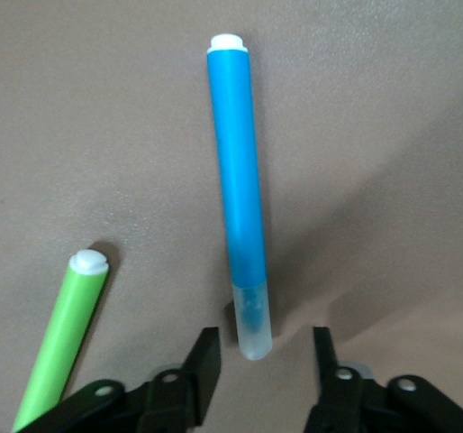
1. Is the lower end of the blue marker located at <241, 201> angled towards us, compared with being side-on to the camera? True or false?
false
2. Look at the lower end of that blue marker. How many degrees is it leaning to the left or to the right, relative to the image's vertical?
right by 5°
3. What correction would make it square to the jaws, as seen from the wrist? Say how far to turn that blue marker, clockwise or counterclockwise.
turn it CW by 2°
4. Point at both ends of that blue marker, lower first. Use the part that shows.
<255, 359> and <227, 34>
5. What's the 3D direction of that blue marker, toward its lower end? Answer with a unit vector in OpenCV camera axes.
(0.09, 0.96, 0.26)
